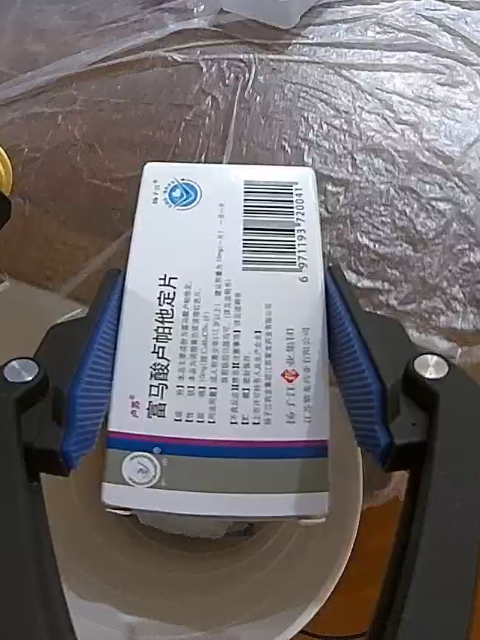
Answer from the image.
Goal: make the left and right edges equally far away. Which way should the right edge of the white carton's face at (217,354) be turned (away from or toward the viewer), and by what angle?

0°

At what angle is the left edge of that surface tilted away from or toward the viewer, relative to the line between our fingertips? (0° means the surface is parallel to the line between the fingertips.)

0°

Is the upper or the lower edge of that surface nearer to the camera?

lower

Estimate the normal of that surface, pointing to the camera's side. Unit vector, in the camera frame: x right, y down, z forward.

[0.04, -0.35, -0.94]

